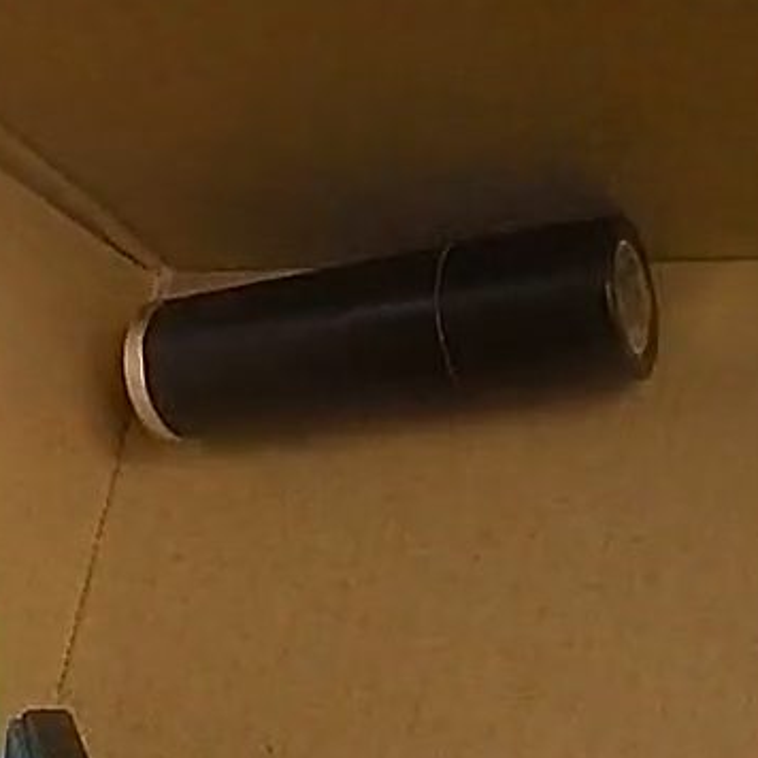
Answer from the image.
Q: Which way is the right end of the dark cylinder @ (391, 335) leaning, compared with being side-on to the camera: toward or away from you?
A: toward me
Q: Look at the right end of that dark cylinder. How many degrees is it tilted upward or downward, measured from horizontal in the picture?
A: upward by 10°
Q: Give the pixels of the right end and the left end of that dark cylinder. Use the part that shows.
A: (655, 288) and (126, 382)
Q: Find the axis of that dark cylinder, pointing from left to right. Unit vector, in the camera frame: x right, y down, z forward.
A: [0.86, -0.14, -0.49]
